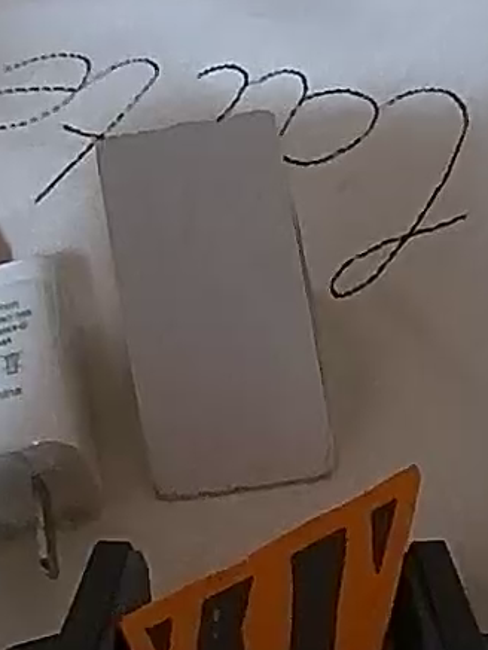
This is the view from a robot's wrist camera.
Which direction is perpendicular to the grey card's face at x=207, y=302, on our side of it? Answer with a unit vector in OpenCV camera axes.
(-0.11, 0.06, -0.99)
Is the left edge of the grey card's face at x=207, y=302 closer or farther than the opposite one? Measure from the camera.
farther
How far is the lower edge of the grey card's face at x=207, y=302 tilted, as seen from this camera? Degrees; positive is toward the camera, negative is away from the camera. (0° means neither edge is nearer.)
-2
